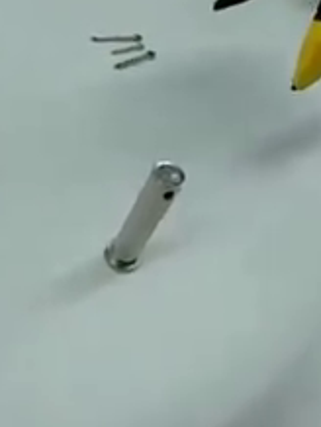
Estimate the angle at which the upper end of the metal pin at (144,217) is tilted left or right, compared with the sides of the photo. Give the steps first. Ends: upper (173,164); lower (115,269)
Result: Right by 29°.
